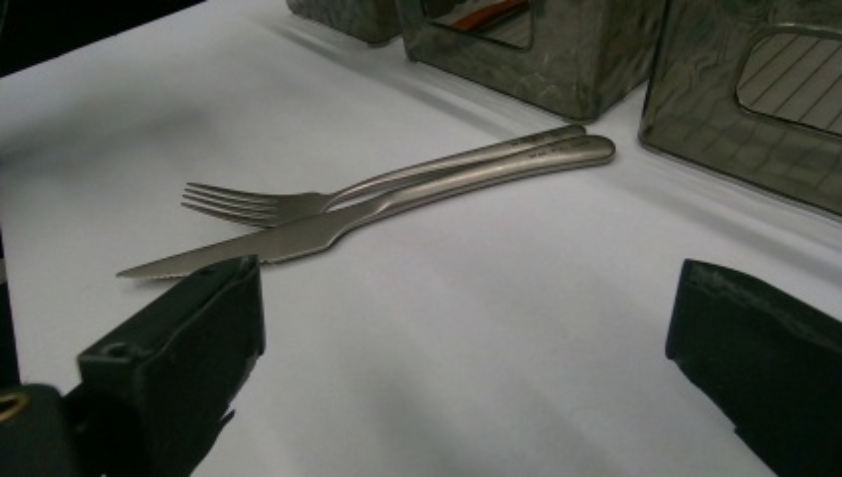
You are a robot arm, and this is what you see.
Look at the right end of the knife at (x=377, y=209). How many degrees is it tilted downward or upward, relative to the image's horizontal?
Upward by 17°.
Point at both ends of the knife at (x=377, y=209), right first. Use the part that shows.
(x=612, y=137) and (x=122, y=287)
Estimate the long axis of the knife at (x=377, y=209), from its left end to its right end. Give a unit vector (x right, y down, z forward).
(0.95, -0.30, 0.04)
